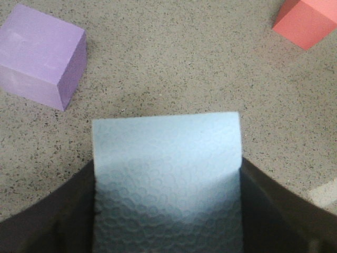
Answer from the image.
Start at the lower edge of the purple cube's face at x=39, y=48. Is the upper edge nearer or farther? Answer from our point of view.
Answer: farther
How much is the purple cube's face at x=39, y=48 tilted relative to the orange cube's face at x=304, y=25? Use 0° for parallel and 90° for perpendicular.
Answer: 90 degrees
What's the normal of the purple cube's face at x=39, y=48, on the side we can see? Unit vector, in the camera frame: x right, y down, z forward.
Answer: (0.28, -0.29, -0.92)
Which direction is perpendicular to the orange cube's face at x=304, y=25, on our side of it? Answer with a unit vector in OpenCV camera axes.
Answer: (-0.45, 0.80, -0.40)
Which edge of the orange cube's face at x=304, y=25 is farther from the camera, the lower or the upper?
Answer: lower
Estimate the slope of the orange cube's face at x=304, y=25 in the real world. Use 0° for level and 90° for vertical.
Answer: 90 degrees
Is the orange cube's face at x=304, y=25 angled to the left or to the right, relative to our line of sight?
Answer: left
